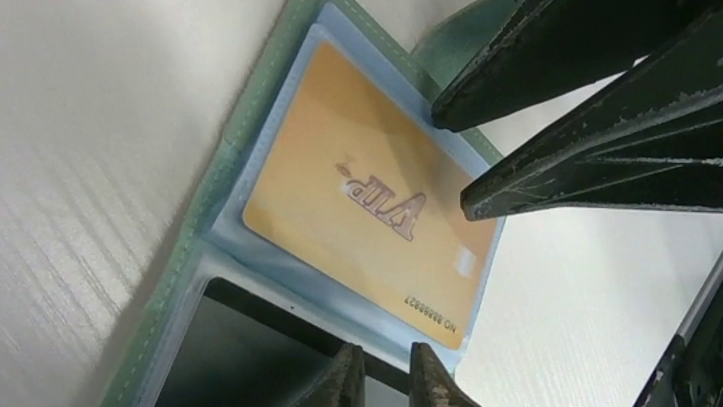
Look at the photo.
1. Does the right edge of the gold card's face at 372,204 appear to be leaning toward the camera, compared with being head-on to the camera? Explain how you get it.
Normal (right, down, forward): x=0.63, y=-0.10, z=-0.77
Result: No.
